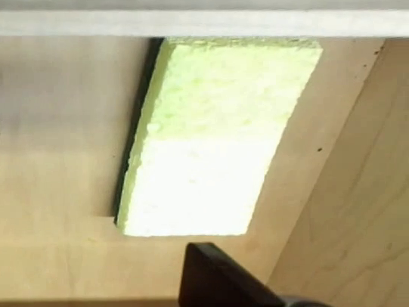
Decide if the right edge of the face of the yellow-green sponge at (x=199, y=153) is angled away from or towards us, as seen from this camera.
away
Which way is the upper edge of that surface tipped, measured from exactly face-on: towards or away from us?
towards
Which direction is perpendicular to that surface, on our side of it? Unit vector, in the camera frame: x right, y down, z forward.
x=0.38, y=0.48, z=-0.79
